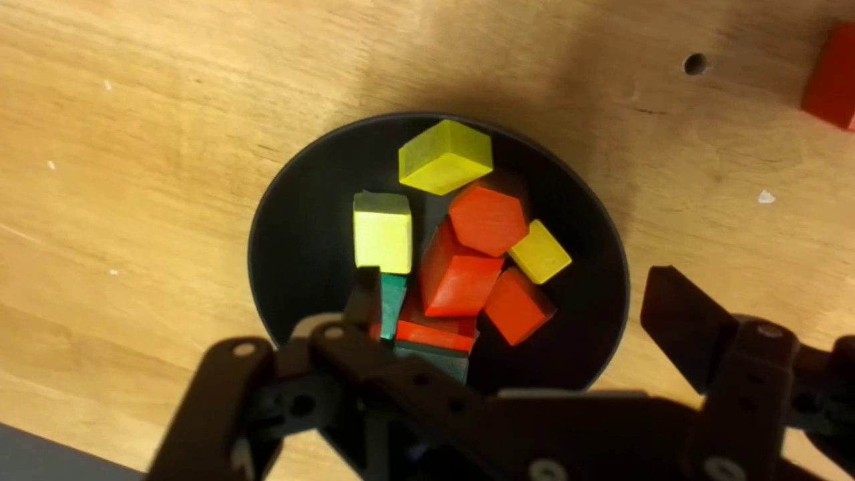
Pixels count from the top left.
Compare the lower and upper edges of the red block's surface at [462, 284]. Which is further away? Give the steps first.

Normal (right, down, forward): [0.26, 0.53, -0.80]
Result: the lower edge

